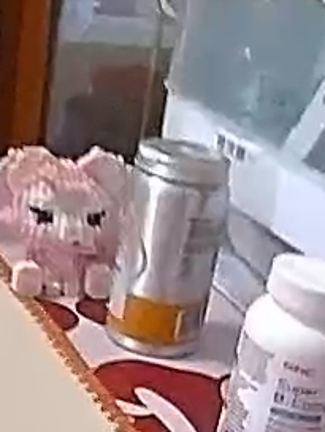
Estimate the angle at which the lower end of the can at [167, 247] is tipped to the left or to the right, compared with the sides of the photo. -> 11 degrees to the left
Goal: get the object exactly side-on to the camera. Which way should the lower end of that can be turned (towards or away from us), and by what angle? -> Turn it 16 degrees towards us
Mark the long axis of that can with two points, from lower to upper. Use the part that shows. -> [146, 354] and [188, 141]
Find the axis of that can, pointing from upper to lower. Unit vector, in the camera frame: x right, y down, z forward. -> x=-0.19, y=0.95, z=0.25
